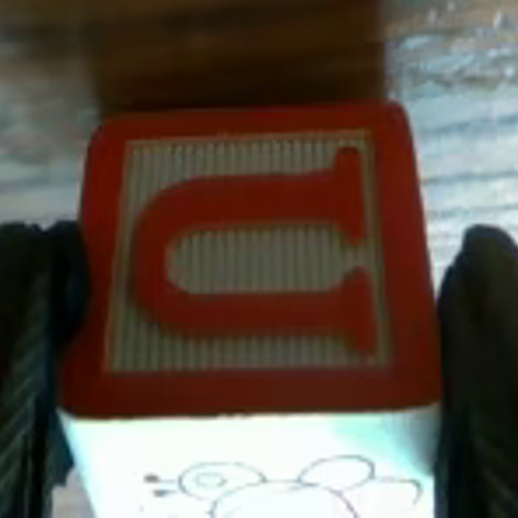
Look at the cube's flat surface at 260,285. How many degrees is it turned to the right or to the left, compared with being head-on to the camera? 4 degrees left
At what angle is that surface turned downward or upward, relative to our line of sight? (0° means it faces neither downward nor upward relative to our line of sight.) 25 degrees up
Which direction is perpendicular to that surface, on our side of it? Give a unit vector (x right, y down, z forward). [-0.07, -0.44, -0.90]
